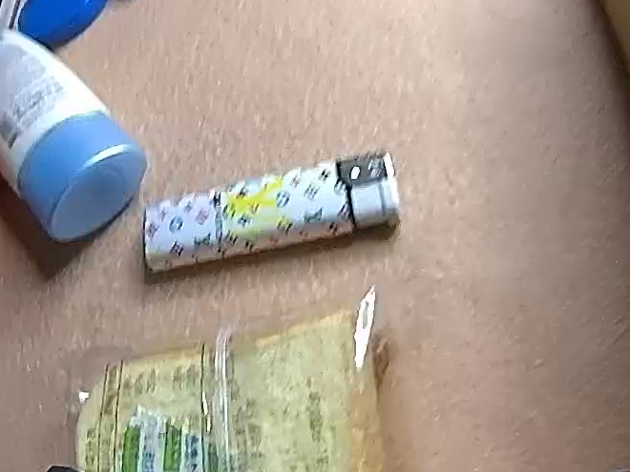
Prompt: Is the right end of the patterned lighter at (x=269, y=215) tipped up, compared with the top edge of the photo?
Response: Yes.

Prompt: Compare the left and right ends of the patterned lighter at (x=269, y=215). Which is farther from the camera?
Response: The left end.

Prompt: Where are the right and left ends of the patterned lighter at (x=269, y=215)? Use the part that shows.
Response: (x=400, y=189) and (x=139, y=245)

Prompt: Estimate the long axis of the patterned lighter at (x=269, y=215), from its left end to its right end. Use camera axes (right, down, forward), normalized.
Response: (0.96, -0.19, -0.18)

